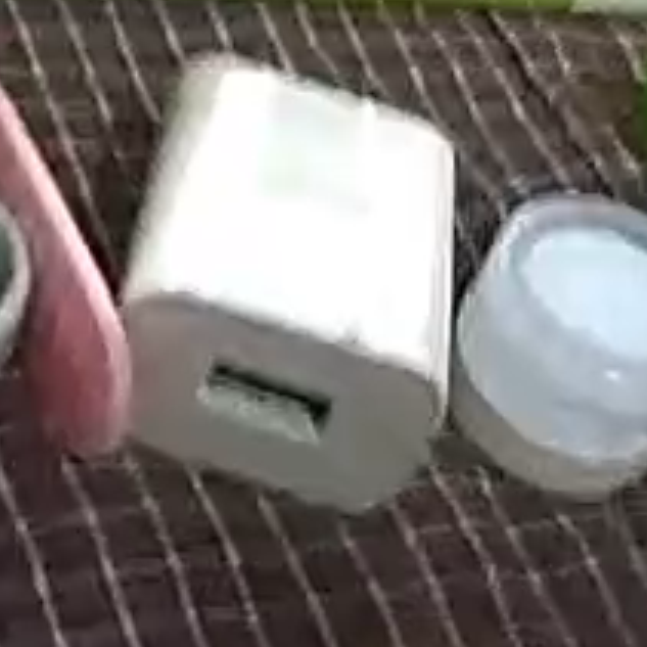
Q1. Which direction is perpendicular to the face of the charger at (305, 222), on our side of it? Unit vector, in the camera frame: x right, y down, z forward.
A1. x=0.34, y=-0.69, z=-0.64

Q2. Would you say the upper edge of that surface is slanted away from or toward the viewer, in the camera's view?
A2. Away from the viewer

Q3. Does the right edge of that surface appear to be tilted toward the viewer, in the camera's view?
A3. Nope

